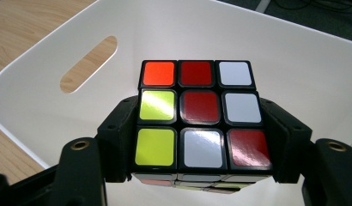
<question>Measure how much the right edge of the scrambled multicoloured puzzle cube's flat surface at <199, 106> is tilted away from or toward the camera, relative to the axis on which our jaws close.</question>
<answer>Toward the camera by 1°.</answer>
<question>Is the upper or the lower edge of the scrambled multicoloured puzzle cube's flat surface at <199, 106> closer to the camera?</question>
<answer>The lower edge.</answer>
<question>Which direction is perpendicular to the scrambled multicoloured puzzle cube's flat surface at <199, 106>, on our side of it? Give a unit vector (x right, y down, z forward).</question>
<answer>x=-0.03, y=-0.49, z=-0.87</answer>
